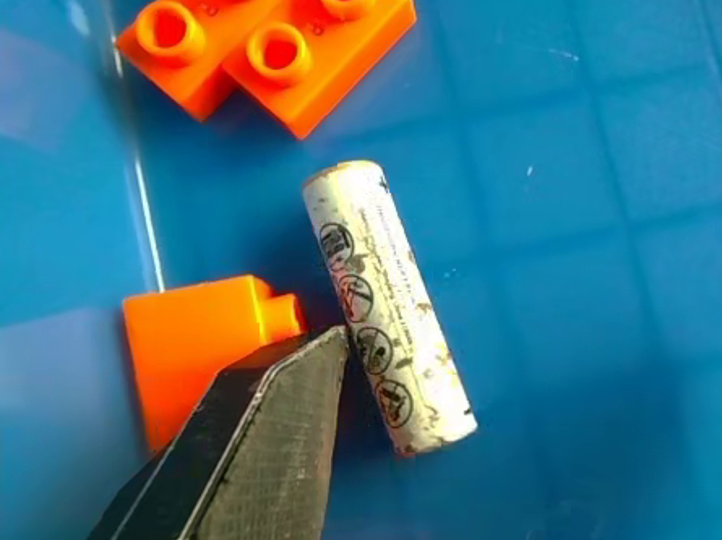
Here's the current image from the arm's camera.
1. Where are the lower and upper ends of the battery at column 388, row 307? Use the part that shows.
column 439, row 447 and column 337, row 164
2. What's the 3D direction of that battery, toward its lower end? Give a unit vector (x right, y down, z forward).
(0.33, 0.94, -0.13)
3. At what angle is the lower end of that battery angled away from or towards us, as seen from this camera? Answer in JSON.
{"direction": "towards", "degrees": 4}
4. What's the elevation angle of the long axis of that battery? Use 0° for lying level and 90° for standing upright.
4 degrees
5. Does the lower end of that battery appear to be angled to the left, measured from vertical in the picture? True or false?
false
